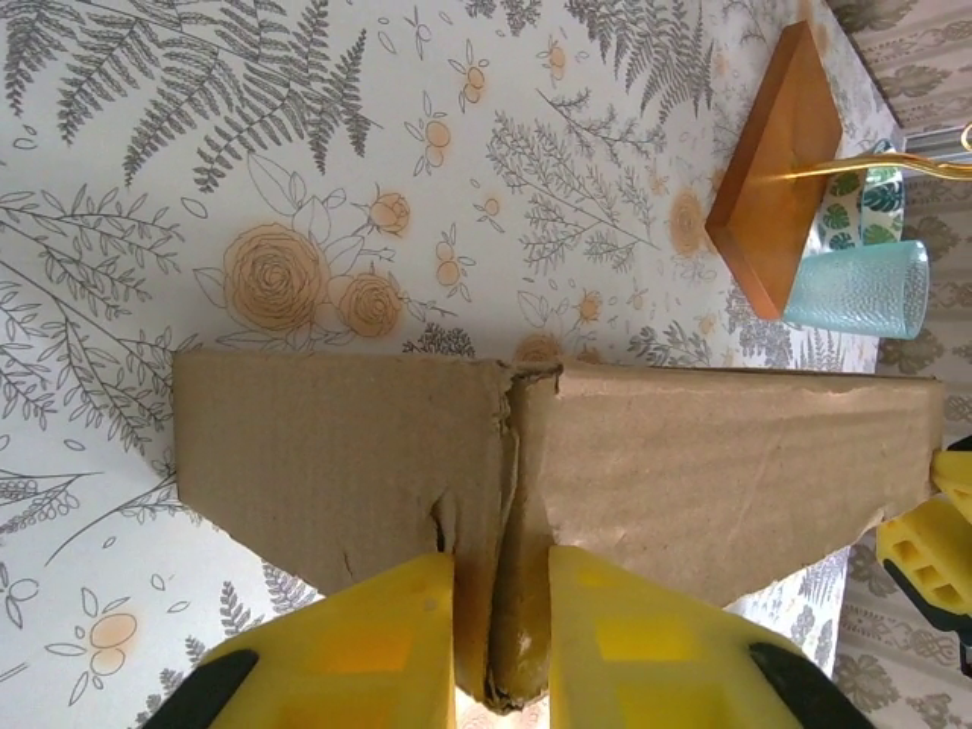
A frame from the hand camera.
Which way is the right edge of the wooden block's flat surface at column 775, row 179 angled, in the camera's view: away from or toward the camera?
away from the camera
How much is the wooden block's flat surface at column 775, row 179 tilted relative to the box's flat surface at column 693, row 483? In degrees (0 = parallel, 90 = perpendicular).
3 degrees
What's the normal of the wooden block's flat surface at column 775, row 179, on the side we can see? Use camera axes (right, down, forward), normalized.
(0.66, 0.08, -0.75)
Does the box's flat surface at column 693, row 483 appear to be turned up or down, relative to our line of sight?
down
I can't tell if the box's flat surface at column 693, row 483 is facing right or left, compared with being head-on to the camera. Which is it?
right
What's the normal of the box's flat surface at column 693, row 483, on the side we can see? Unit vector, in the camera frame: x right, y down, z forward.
(0.65, 0.12, -0.75)
